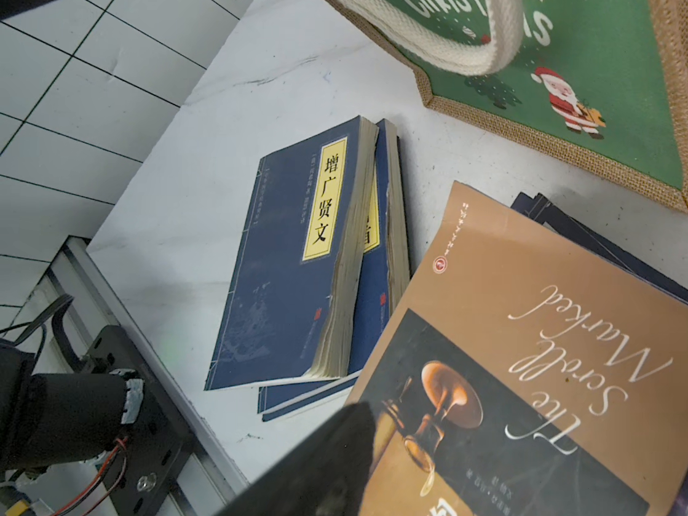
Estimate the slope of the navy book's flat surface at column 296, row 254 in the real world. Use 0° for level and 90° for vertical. 4 deg.
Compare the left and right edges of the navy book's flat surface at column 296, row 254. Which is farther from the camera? Left.
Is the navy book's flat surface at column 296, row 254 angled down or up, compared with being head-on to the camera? Up.
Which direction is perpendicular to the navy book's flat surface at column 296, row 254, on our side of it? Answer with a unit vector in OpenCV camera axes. [-0.78, -0.25, -0.57]
